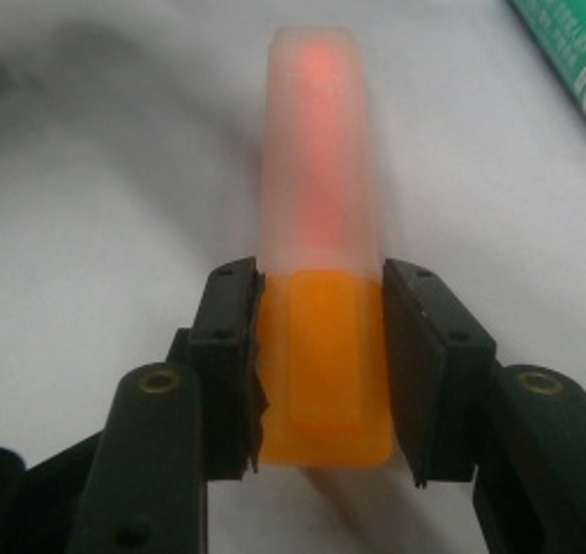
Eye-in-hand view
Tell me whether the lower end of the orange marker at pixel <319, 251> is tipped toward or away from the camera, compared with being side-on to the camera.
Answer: Toward the camera.
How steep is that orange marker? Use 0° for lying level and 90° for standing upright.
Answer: 4°.
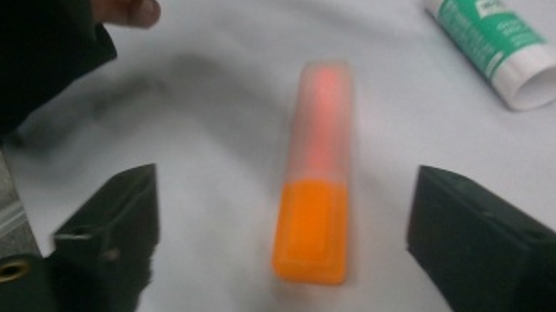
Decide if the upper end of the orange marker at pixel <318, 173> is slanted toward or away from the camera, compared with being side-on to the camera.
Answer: Away from the camera.
